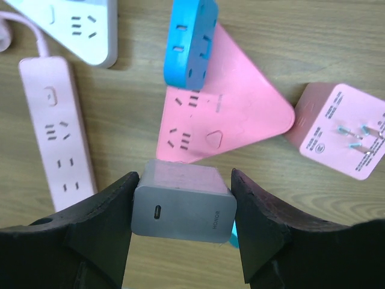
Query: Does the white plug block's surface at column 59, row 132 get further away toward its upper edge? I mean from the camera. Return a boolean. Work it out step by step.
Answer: Normal (right, down, forward): x=0.18, y=0.21, z=-0.96
Result: False
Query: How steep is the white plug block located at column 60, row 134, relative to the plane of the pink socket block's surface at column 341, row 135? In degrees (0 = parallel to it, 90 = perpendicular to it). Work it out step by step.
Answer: Ends: upper column 44, row 57; lower column 76, row 206
Axis, lower to upper (right, down, forward): x=-0.08, y=-0.97, z=-0.23
Other normal: x=-0.14, y=0.25, z=-0.96
Result: 1 deg
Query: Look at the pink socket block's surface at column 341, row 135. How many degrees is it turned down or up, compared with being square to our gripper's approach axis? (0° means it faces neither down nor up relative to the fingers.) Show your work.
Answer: Normal (right, down, forward): x=-0.14, y=0.25, z=-0.96
Fingers: x=0.00, y=-0.76, z=0.65
Result: 35 deg up
